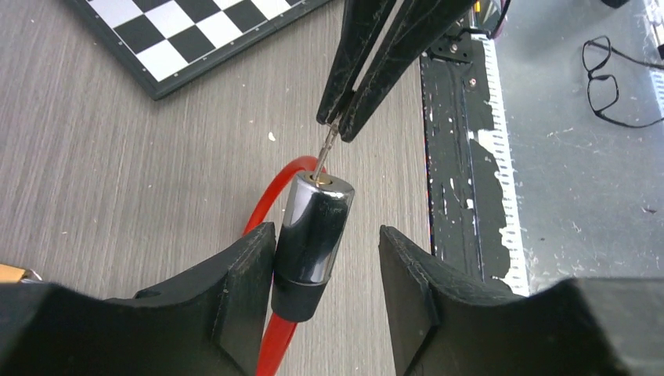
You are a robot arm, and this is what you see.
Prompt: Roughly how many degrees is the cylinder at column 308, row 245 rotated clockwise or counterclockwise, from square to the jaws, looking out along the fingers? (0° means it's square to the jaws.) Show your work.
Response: Ends: upper column 324, row 173; lower column 291, row 321
Axis, lower to upper (right, down, forward): [0.22, -0.95, -0.23]
Fingers: [0.00, -0.76, 0.65]
Result: CW by 16 degrees

